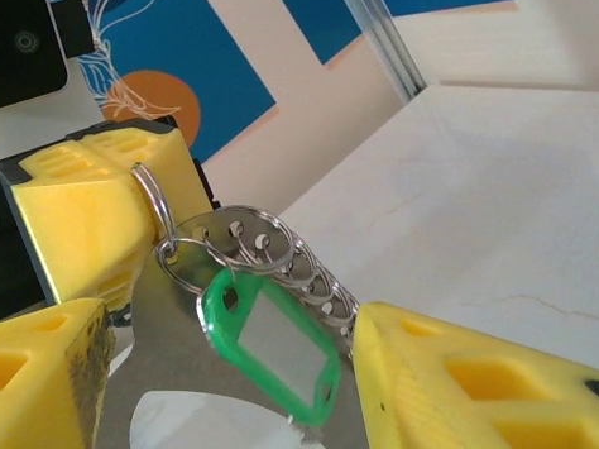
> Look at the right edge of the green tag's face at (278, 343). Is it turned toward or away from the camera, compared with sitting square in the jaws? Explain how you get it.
Normal (right, down, forward): x=0.49, y=-0.29, z=-0.82
Line between the fingertips: x=0.99, y=0.00, z=0.14
Result: away
